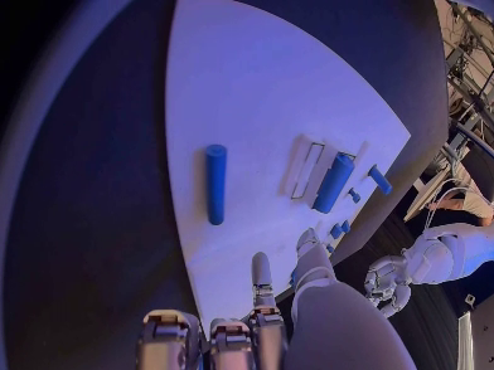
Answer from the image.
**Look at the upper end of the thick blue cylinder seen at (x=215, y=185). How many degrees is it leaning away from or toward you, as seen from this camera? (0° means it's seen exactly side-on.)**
Toward me by 35°

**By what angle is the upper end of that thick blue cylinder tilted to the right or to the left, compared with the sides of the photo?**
0°

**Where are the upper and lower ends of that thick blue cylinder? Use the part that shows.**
(x=216, y=145) and (x=216, y=224)

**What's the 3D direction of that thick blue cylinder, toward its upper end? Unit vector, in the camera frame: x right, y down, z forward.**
x=0.12, y=-0.82, z=-0.55

